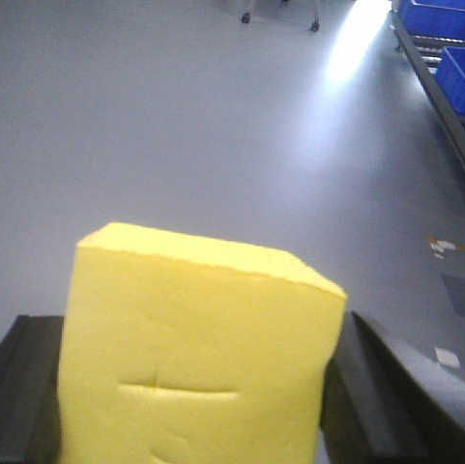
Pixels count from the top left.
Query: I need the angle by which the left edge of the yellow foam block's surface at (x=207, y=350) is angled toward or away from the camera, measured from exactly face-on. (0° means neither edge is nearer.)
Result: Toward by 5 degrees
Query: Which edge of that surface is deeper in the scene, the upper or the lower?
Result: Lower
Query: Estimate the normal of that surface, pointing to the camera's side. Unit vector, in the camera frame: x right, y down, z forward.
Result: [0.13, 0.20, -0.97]
